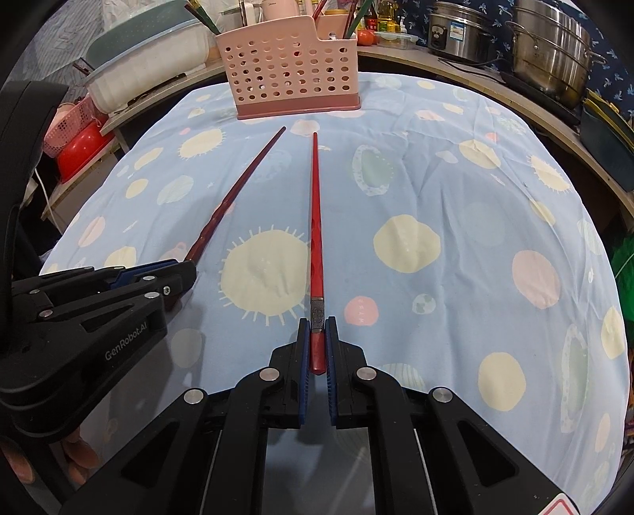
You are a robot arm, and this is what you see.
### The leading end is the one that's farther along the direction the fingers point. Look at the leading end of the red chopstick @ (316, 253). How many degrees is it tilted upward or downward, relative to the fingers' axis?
40° upward

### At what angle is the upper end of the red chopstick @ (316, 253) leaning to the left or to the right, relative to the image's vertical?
1° to the left

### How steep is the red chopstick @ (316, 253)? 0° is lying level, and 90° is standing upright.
3°

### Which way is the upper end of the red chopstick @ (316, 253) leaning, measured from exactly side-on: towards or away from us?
Away from us

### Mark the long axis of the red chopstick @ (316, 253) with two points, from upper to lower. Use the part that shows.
(314, 132) and (318, 374)

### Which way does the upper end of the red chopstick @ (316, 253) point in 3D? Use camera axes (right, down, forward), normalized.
(-0.01, -0.79, 0.61)

